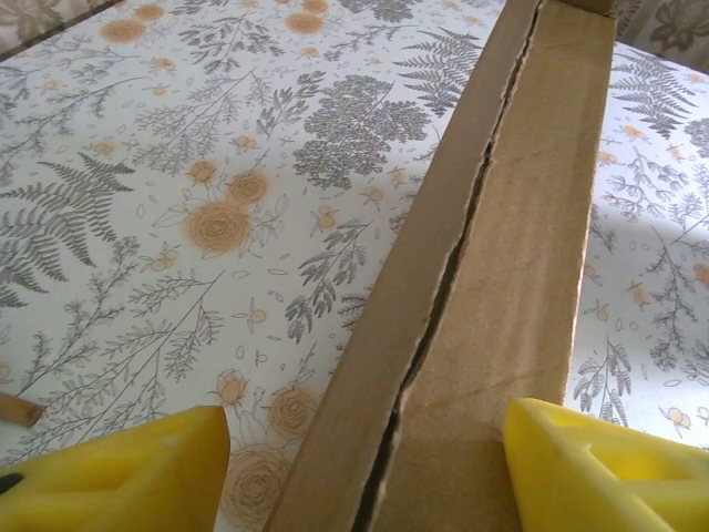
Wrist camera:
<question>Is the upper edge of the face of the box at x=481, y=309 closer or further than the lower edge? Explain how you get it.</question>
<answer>Normal (right, down, forward): [0.05, -0.53, -0.84]
Result: Further.</answer>
